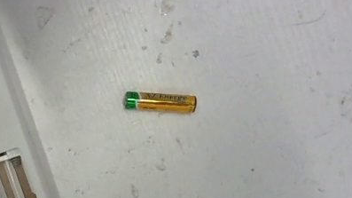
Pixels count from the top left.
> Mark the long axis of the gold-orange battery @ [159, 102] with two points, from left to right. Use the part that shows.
[124, 100] and [196, 104]
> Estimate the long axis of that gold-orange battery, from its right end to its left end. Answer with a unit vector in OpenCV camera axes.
x=-0.97, y=-0.09, z=-0.22
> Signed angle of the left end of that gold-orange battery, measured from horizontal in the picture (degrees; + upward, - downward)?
3
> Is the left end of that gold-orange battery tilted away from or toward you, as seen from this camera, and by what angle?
toward me by 11 degrees
